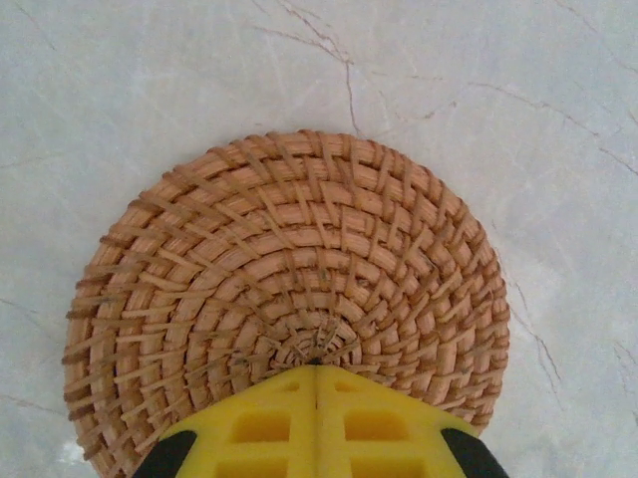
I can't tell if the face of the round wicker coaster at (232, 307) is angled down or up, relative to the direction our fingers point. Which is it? Up
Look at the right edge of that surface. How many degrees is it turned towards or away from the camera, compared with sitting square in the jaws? Away from the camera by 10°
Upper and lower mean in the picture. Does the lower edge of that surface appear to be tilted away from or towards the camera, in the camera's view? Away from the camera
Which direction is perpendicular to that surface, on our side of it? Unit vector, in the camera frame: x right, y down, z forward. (0.19, 0.17, -0.97)
